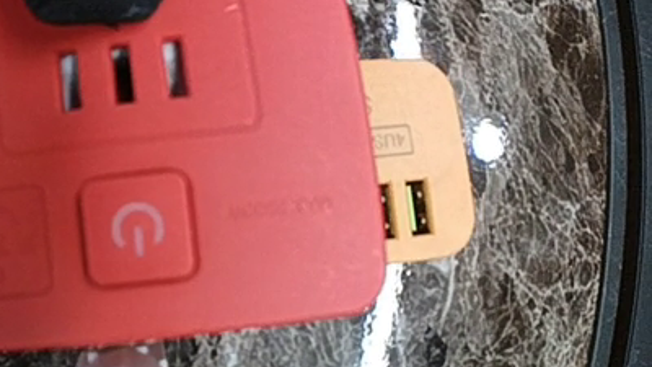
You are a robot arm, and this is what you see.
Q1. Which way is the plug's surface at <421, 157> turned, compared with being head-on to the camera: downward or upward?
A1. up

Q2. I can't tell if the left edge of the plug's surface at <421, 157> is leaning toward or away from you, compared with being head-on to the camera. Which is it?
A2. toward

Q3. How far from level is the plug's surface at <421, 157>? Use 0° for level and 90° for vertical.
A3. 3°

